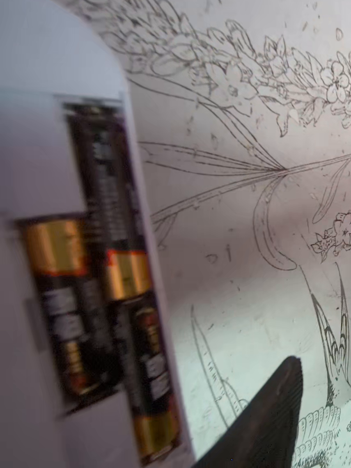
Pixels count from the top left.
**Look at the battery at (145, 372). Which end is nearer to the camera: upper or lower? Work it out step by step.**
Ends: upper (130, 296); lower (161, 456)
Axis, lower to upper (right, down, forward): x=-0.15, y=-0.98, z=-0.13
Result: the upper end

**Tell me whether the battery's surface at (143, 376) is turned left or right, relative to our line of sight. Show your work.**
Normal (right, down, forward): x=0.34, y=0.08, z=-0.94
Result: right

